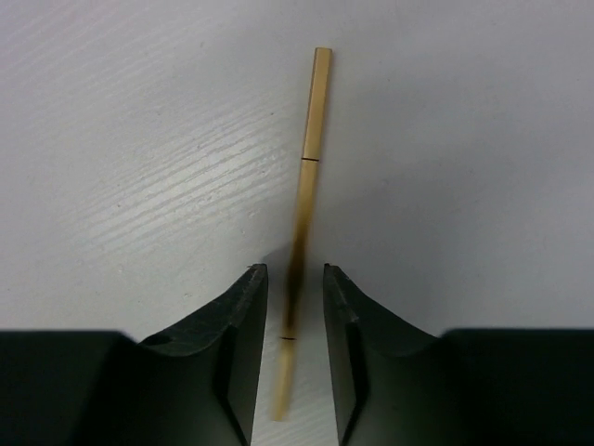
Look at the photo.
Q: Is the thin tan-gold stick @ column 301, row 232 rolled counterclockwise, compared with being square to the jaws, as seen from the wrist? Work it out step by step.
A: Ends: upper column 324, row 48; lower column 277, row 420
Axis, lower to upper (right, down, forward): x=0.12, y=-0.97, z=-0.20
Fingers: x=0.00, y=-0.76, z=0.65
Result: No
